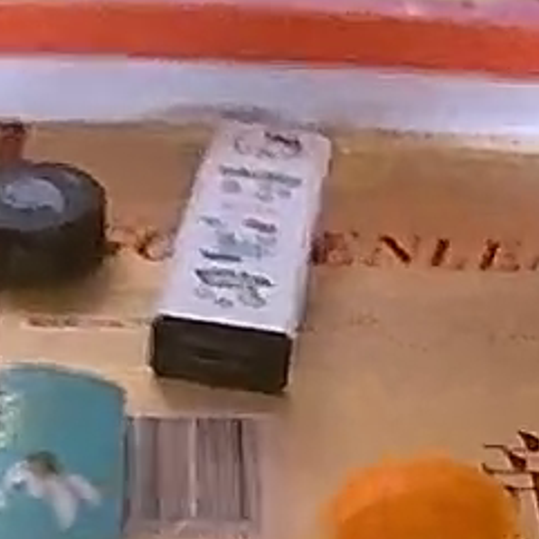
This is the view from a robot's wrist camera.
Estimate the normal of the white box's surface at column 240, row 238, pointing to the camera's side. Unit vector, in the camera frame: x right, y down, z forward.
x=0.10, y=-0.83, z=-0.54
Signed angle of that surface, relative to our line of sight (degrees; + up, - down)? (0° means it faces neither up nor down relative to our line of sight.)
58
